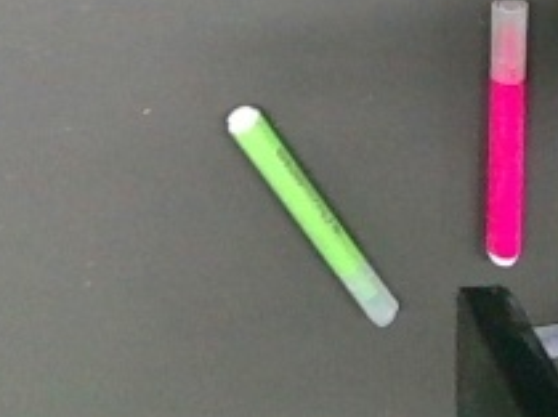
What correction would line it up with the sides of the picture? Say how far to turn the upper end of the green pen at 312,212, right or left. Turn it right by 36°.
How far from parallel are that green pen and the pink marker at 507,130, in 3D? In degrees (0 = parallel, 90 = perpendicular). 29°.
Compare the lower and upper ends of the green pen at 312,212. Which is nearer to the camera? Upper.
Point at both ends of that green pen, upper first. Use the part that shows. 236,109 and 391,321
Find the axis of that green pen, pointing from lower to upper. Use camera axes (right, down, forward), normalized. (-0.53, -0.70, -0.49)
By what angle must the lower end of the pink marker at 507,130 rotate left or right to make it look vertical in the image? Turn it right by 1°.
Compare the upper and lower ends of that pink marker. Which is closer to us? Upper.
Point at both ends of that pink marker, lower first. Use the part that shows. 504,264 and 509,1
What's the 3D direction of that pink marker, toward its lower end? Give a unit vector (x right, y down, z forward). (0.05, 0.85, 0.53)
